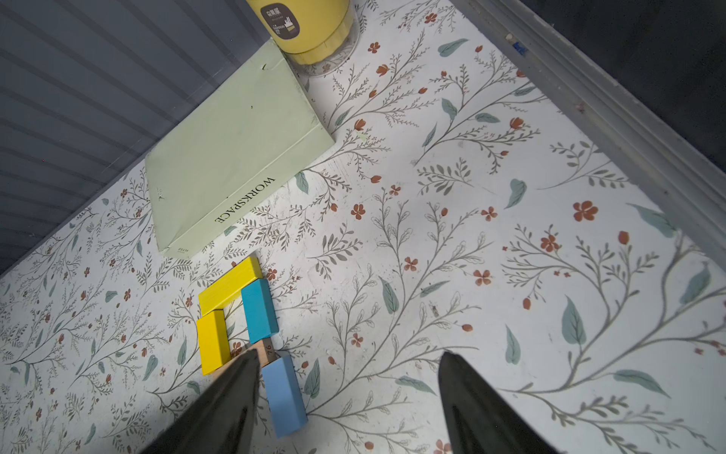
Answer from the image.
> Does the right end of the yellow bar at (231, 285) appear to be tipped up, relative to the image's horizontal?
yes
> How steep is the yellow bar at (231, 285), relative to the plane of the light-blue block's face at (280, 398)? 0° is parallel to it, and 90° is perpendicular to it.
0 degrees
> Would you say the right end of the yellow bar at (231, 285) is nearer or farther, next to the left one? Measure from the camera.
nearer
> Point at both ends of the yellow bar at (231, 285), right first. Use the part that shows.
(259, 262) and (198, 310)
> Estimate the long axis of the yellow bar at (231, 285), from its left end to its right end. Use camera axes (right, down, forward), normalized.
x=0.81, y=-0.58, z=-0.13
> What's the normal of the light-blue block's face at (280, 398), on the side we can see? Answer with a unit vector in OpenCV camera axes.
x=-0.32, y=-0.24, z=-0.92
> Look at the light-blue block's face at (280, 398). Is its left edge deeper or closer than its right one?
deeper
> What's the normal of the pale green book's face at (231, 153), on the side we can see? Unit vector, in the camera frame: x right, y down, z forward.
x=-0.33, y=-0.24, z=-0.91
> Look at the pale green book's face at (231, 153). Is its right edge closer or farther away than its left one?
closer
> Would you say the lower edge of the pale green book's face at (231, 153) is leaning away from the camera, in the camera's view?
no
